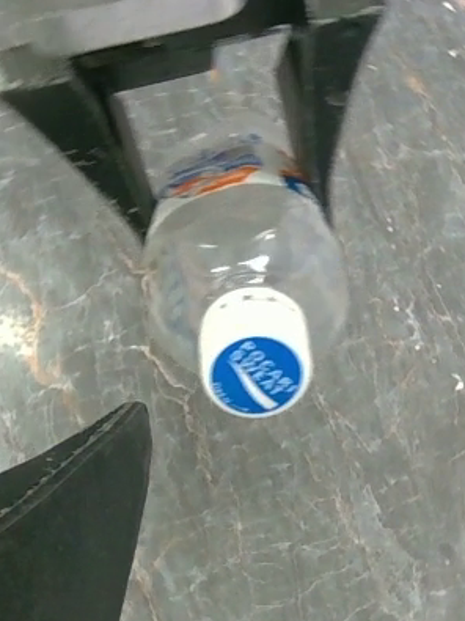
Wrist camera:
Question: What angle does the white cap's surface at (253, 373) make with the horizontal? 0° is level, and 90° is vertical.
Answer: 37 degrees

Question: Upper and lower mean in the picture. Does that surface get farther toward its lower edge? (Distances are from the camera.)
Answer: Yes

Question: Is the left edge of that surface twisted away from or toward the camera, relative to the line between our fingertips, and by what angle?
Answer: Toward by 7 degrees

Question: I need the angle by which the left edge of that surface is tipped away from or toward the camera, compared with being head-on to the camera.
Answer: Toward by 2 degrees

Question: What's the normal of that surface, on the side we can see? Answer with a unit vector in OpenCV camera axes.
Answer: (0.01, 0.30, -0.96)

